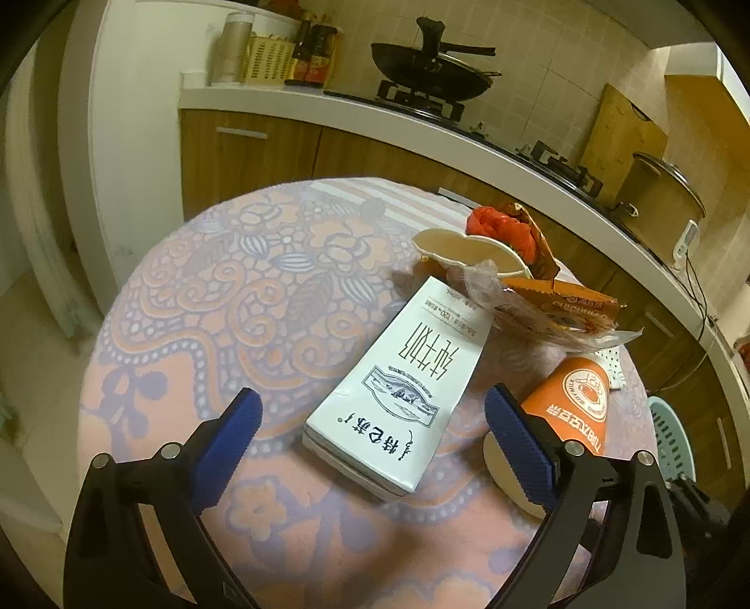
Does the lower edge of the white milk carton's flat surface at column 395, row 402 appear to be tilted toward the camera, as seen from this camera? Yes
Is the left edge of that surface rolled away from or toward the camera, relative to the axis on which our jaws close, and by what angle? 14 degrees toward the camera
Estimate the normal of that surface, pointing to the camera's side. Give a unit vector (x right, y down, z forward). (0.25, -0.67, -0.70)
